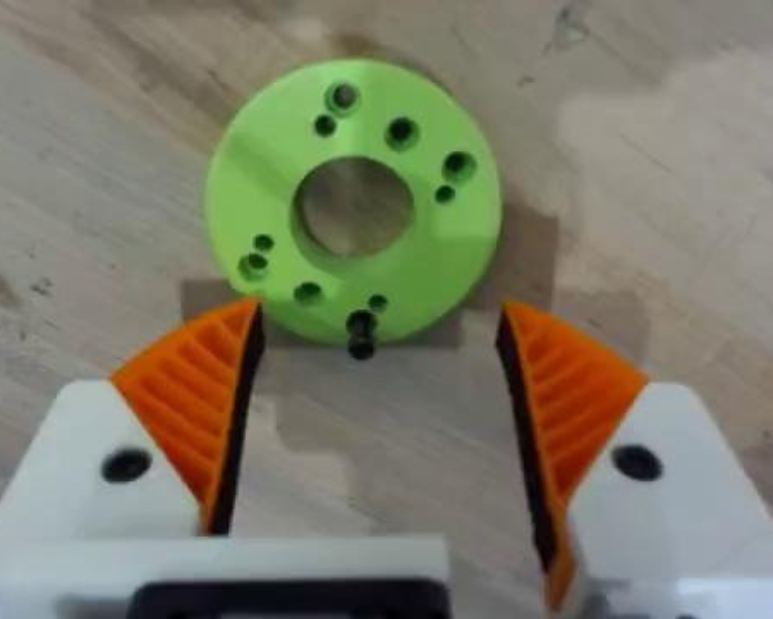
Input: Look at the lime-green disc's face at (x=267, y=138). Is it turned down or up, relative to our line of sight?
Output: down
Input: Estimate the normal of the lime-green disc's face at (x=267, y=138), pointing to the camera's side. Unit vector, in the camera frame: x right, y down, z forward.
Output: x=0.02, y=0.42, z=-0.91
